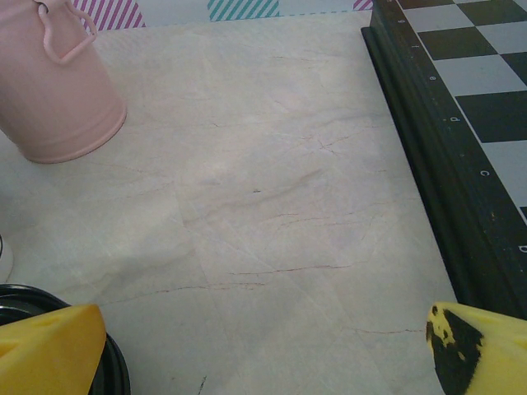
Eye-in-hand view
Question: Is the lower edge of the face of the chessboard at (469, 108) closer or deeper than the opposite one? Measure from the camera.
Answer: Closer

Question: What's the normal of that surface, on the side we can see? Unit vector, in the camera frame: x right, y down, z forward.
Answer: (-0.11, -0.62, -0.78)

